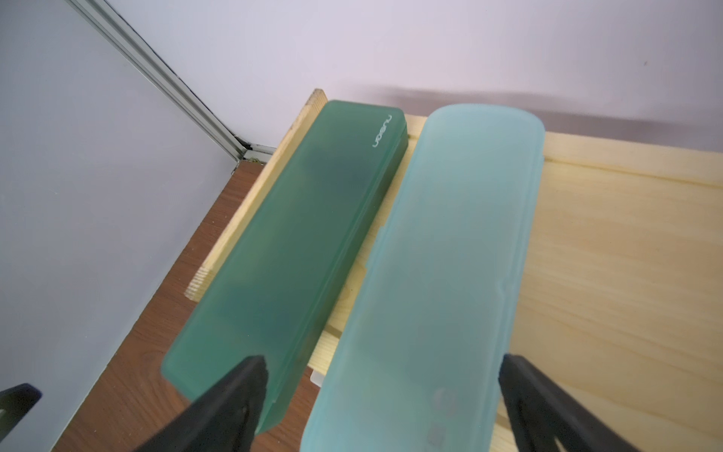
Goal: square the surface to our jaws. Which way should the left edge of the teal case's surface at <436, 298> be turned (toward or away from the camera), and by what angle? turn it 16° toward the camera
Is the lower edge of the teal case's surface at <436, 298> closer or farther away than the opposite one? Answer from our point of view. closer
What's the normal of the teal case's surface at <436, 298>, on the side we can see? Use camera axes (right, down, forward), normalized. [-0.30, -0.47, -0.83]
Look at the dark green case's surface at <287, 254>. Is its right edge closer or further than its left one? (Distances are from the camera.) closer
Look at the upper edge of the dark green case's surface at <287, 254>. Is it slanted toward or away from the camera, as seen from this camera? away
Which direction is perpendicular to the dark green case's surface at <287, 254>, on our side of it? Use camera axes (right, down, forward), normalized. [-0.28, -0.46, -0.84]
